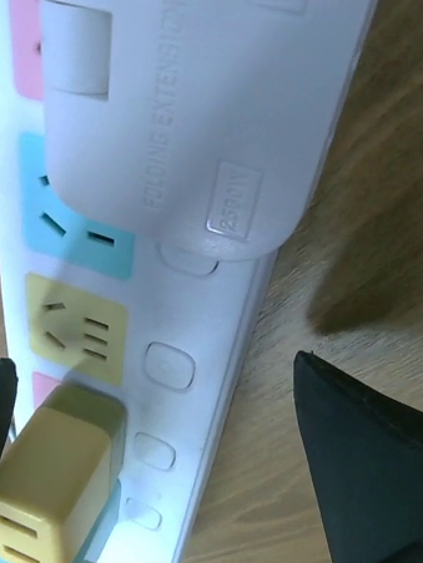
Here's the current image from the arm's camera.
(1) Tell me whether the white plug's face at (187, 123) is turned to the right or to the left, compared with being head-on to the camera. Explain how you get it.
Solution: Normal (right, down, forward): x=-0.32, y=0.47, z=-0.82
Result: to the left
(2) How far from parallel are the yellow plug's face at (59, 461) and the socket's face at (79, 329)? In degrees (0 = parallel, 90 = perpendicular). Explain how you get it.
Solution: Normal (right, down, forward): x=0.21, y=-0.71, z=-0.67
Other normal: x=-0.32, y=0.49, z=-0.81
Result: 82 degrees
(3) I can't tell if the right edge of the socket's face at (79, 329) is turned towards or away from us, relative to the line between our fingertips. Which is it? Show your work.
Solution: Normal (right, down, forward): x=-0.32, y=0.49, z=-0.81
Line between the fingertips: x=1.00, y=-0.01, z=0.07
Result: towards us
